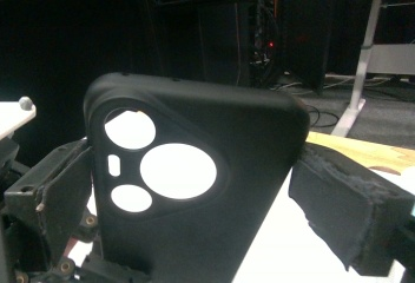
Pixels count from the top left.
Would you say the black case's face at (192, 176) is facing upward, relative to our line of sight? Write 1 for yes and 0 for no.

0

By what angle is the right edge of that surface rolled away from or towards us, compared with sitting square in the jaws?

6 deg towards

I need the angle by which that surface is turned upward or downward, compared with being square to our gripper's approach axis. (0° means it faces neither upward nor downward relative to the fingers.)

11 deg down

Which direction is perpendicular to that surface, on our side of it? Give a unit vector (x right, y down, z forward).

[0.05, 0.48, -0.87]

